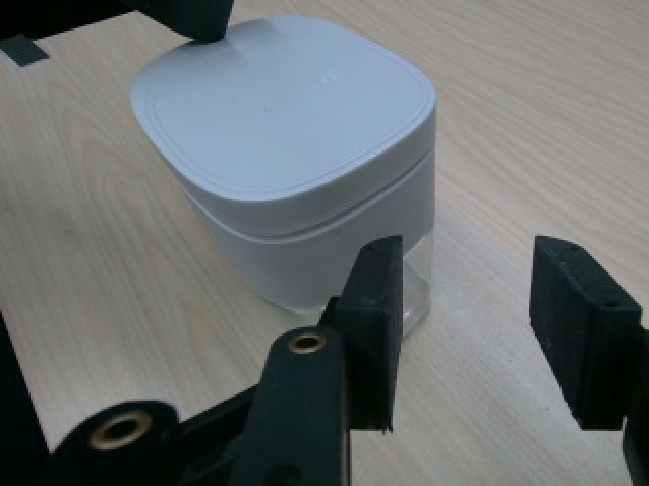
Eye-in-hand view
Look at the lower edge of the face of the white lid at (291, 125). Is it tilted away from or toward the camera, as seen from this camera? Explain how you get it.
Normal (right, down, forward): (-0.17, -0.61, -0.78)
Result: toward
